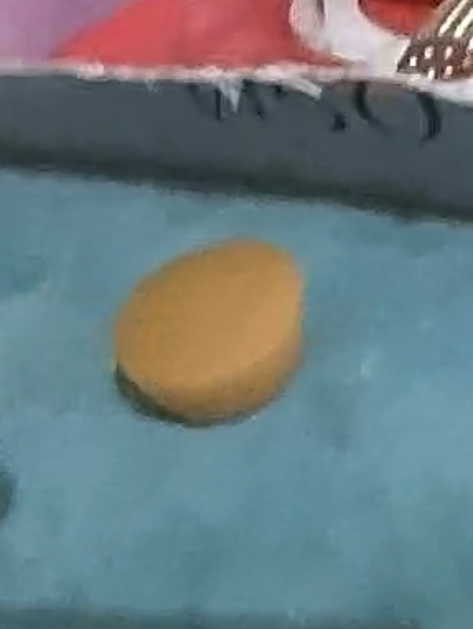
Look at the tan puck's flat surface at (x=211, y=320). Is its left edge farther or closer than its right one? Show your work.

Normal (right, down, forward): [-0.35, -0.67, -0.66]
Result: Farther.

